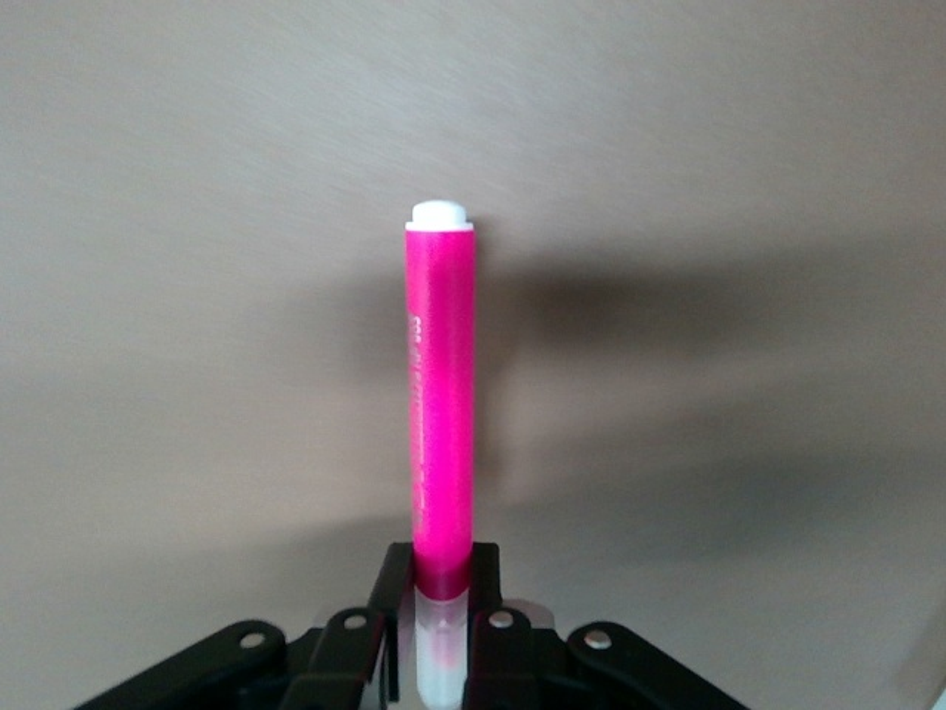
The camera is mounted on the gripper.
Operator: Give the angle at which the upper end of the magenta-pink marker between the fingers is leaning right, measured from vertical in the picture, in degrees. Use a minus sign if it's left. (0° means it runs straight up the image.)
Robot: 0
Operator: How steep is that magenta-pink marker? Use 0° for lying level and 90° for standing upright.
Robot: 3 deg
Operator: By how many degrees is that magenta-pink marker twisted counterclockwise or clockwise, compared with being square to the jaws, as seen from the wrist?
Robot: 2 deg clockwise
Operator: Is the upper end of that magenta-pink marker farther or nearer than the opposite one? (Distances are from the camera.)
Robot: nearer
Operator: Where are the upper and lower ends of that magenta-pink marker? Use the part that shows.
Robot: (439, 201) and (442, 599)
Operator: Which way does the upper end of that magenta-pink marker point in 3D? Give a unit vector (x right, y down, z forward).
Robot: x=0.01, y=-0.97, z=-0.25
